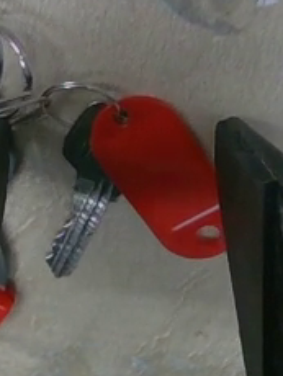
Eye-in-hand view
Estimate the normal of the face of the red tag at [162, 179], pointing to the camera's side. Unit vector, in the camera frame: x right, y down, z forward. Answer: [-0.03, 0.48, -0.88]
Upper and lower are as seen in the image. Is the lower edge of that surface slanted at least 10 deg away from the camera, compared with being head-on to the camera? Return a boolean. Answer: True
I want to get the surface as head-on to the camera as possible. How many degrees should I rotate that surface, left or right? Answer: 0 deg.
